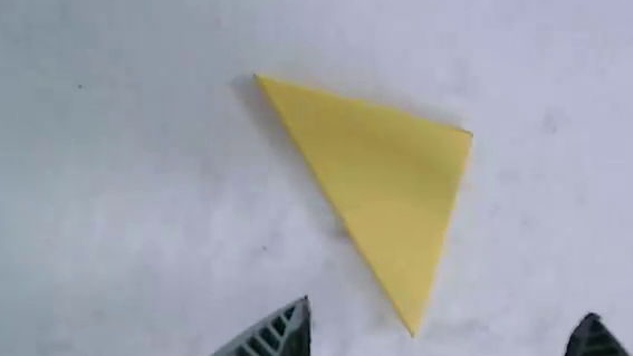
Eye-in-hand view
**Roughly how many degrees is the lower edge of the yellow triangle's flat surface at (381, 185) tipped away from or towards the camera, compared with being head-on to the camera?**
5 degrees away

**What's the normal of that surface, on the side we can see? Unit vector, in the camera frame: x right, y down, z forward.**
x=0.04, y=0.07, z=-1.00

